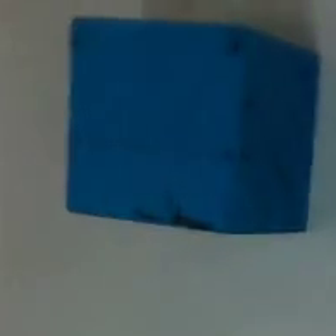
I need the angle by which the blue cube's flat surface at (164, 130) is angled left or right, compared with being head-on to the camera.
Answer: 31° left
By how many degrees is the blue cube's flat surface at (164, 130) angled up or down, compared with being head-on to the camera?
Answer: 8° up
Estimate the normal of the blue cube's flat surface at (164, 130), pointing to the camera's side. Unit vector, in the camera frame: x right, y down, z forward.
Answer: x=-0.50, y=-0.10, z=-0.86
